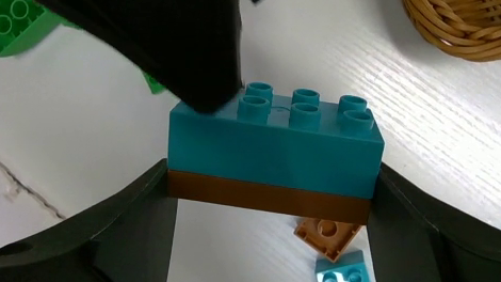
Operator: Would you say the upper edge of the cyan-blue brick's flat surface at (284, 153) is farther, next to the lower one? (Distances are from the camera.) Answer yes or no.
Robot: no
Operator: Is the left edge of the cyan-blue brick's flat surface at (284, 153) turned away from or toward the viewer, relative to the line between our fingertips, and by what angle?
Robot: 4° away
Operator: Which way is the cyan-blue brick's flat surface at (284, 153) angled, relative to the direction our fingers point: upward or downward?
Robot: up
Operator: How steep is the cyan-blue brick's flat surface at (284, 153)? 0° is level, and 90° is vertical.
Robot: 18°
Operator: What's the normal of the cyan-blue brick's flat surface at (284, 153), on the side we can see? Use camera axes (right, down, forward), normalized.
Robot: x=-0.13, y=0.40, z=-0.91
